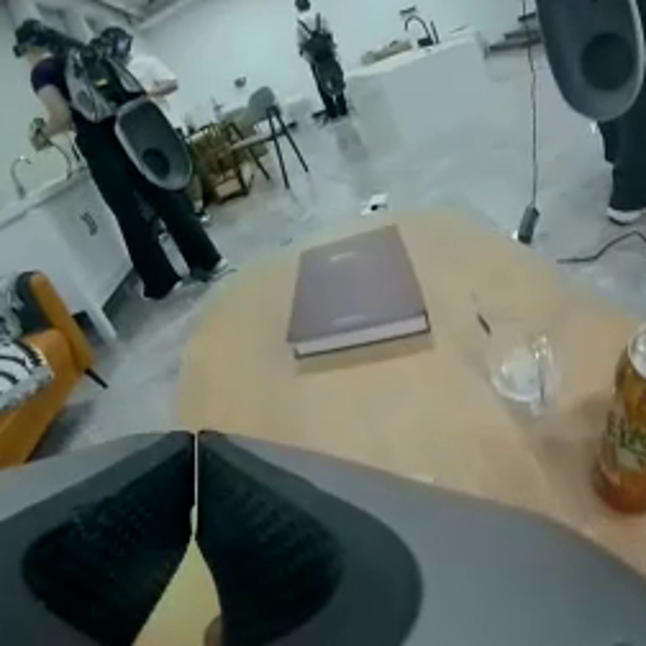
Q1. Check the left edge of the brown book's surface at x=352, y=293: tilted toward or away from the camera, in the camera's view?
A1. away

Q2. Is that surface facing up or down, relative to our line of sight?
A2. up

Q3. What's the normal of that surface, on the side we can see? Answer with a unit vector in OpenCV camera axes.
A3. (-0.29, -0.76, -0.58)

